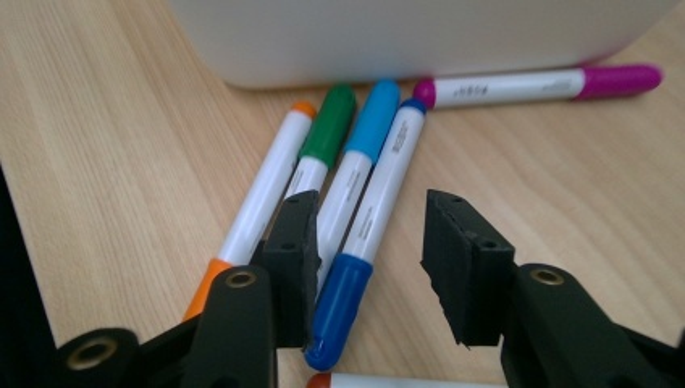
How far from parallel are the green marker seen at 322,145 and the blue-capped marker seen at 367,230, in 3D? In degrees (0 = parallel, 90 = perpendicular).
1 deg
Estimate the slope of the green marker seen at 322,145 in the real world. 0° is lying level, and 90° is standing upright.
0 deg
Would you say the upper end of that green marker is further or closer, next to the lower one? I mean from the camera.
Further
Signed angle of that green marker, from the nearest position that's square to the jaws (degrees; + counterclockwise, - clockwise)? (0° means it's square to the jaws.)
-27
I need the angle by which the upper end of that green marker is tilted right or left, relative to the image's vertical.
Right by 25 deg
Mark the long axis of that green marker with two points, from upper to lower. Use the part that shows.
350,87 and 296,202
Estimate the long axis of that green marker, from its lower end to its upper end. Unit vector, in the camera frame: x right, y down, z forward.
[0.37, -0.87, 0.32]
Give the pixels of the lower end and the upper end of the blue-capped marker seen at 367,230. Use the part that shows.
314,367 and 417,99
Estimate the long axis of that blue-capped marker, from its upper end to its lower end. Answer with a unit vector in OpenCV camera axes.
[-0.37, 0.87, -0.33]
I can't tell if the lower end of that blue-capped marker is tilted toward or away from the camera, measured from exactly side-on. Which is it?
Toward the camera
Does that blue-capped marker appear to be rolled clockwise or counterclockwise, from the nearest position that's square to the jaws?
Clockwise
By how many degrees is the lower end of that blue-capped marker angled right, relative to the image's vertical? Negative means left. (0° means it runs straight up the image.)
-21
